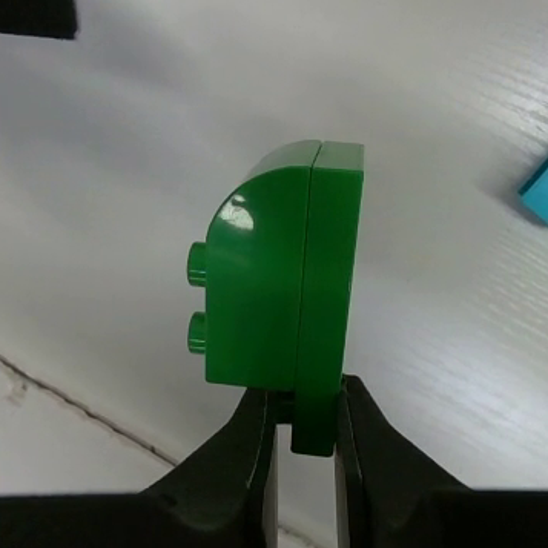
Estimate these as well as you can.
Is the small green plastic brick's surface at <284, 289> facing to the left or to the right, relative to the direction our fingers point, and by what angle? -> To the left by 5 degrees
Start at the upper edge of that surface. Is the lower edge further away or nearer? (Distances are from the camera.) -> Further away
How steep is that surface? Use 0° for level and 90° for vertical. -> 15 degrees
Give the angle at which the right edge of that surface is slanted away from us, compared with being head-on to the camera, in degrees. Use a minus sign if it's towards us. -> -8
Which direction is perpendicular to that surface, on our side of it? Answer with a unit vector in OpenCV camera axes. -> (-0.14, 0.34, -0.93)
